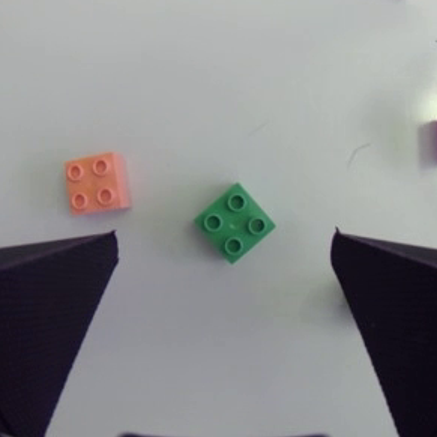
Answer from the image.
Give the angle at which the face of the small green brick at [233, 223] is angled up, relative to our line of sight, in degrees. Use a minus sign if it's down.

-2

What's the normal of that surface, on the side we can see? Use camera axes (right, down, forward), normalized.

x=-0.03, y=0.03, z=-1.00

